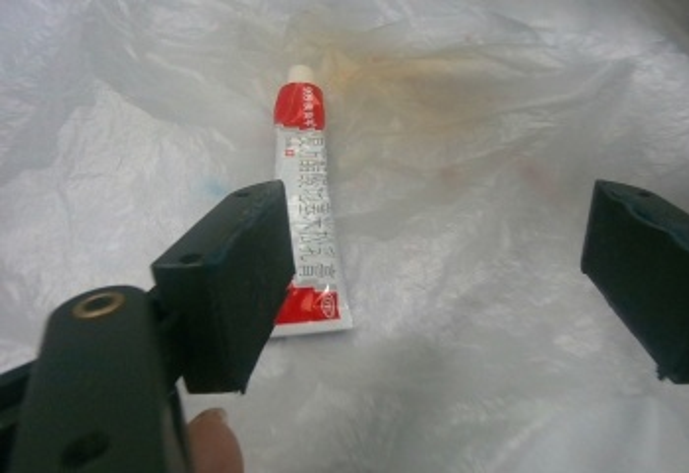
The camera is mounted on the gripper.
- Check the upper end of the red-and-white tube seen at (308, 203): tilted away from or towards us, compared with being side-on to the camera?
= Away from us.
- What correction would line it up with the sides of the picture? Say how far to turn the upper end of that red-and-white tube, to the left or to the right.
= Turn it 6° to the right.
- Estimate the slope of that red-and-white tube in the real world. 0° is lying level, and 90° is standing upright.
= 5°.
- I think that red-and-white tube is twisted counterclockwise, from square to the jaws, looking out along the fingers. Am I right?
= Yes.
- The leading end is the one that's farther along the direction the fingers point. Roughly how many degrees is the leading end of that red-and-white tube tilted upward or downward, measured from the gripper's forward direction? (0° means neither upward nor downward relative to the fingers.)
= 47° upward.
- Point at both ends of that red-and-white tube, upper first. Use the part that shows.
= (293, 65) and (323, 332)
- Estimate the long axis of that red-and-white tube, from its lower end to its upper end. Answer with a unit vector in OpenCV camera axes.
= (-0.13, -0.88, 0.46)
